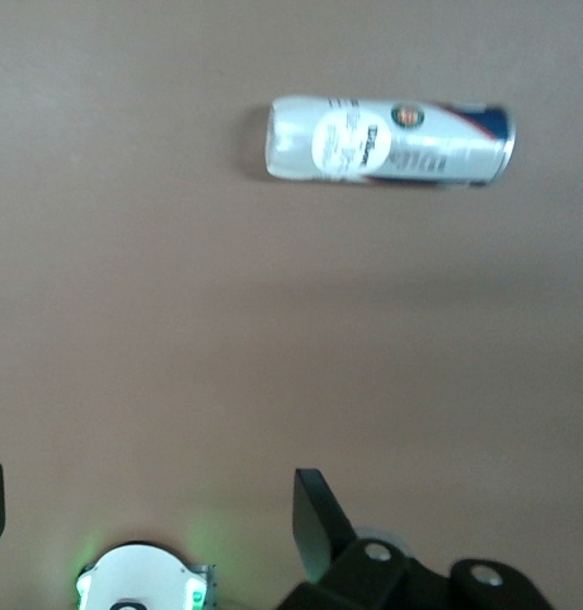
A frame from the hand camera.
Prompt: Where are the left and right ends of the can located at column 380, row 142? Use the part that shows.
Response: column 266, row 138 and column 513, row 147

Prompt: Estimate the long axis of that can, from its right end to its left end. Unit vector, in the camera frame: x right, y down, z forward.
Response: [-0.98, -0.05, -0.17]

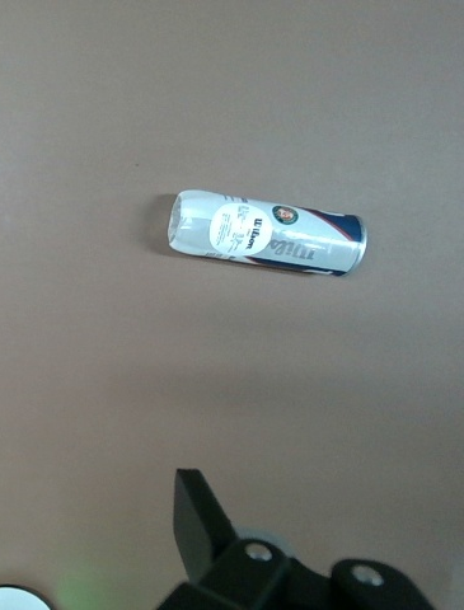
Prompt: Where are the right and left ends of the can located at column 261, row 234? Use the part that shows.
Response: column 364, row 252 and column 170, row 219

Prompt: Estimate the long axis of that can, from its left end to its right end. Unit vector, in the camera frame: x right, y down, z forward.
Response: [0.93, 0.17, 0.32]

